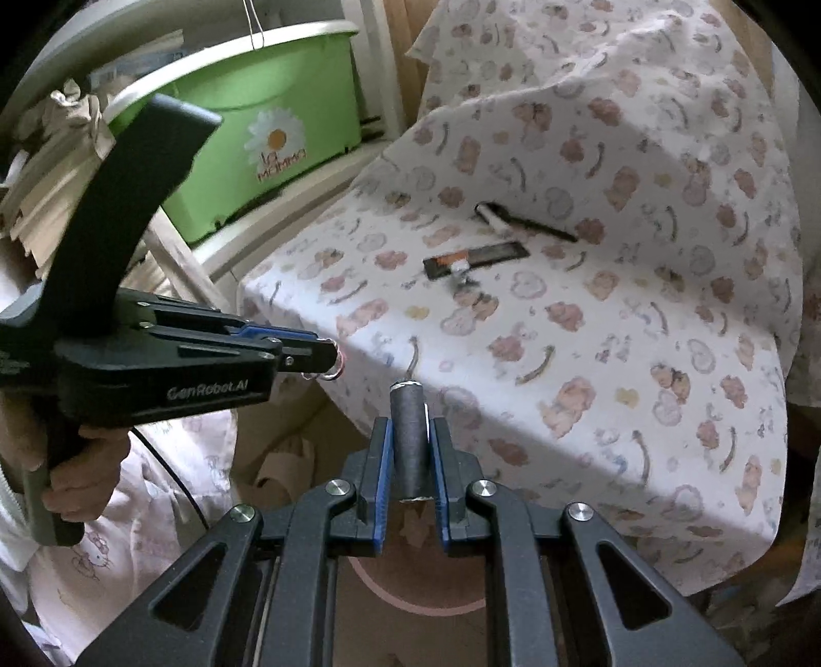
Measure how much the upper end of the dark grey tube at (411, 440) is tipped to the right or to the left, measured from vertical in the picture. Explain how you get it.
Ends: upper (407, 380); lower (414, 501)
Result: 3 degrees to the left
